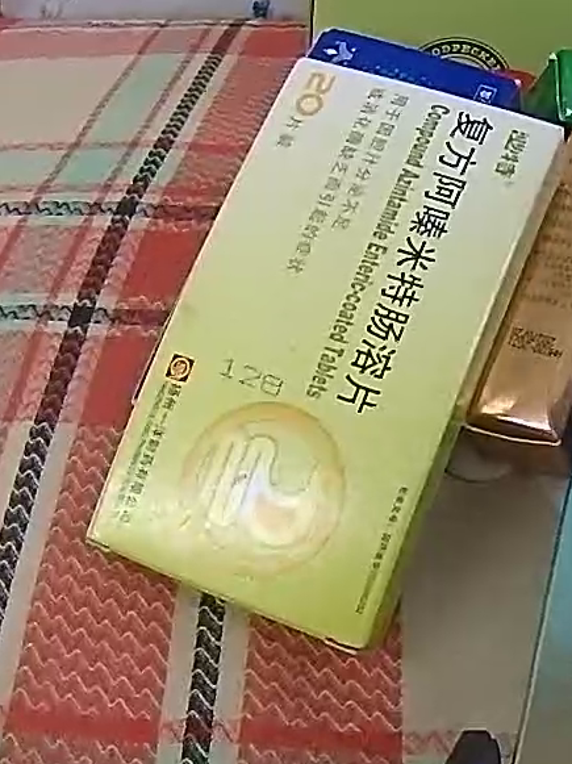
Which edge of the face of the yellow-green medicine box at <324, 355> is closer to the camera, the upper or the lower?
lower

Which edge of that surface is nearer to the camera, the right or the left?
right

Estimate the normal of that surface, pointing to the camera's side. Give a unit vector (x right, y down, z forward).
[-0.26, -0.25, -0.93]

